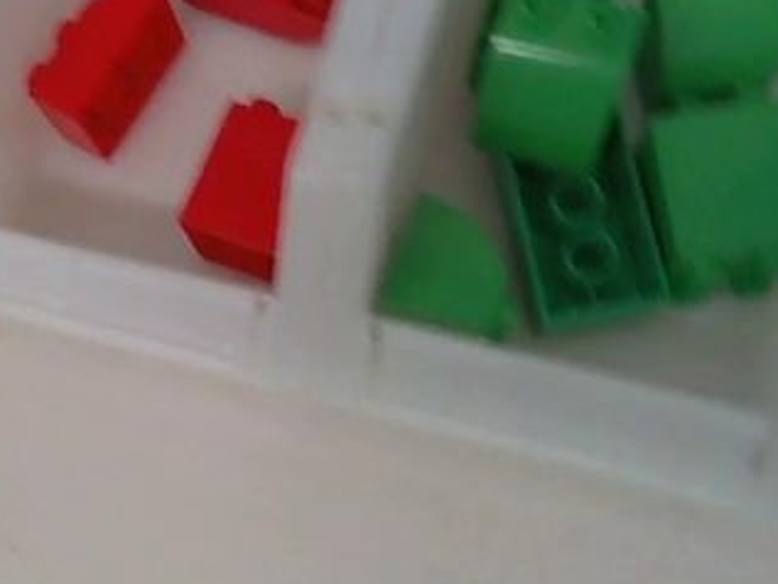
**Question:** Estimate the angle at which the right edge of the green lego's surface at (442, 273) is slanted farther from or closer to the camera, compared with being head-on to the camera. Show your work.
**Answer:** Normal (right, down, forward): (0.03, -0.34, -0.94)
Result: 5° farther

